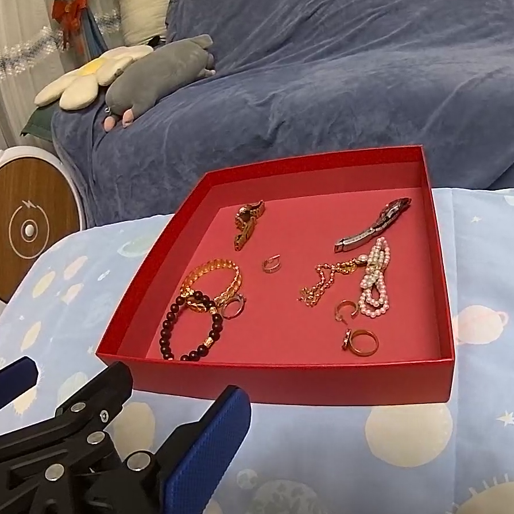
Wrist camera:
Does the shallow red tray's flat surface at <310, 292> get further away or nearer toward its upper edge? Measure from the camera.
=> Further away.
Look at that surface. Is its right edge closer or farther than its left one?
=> Closer.
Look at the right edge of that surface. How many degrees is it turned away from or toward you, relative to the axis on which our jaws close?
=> Toward by 4 degrees.
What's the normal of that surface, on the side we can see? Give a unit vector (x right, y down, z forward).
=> x=-0.33, y=-0.73, z=-0.60
